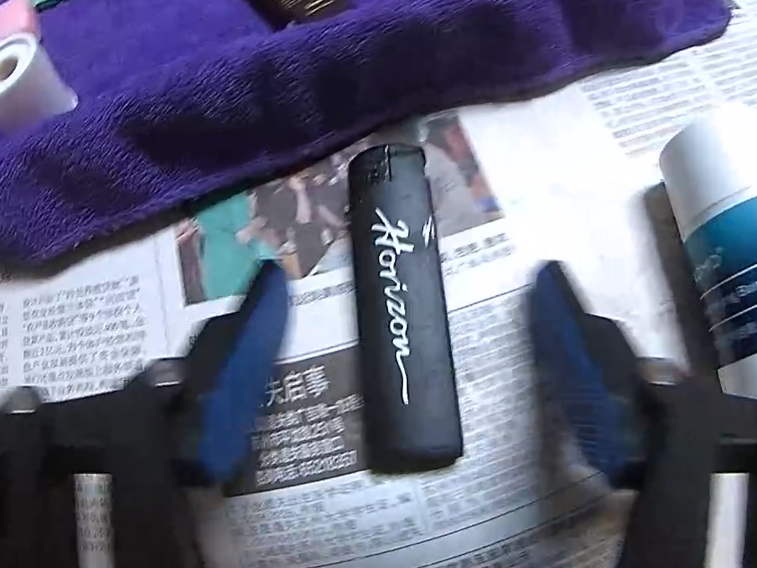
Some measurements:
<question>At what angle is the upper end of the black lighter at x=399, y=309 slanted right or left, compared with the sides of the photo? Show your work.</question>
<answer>Ends: upper x=384, y=145; lower x=417, y=471
Result: 6° left</answer>
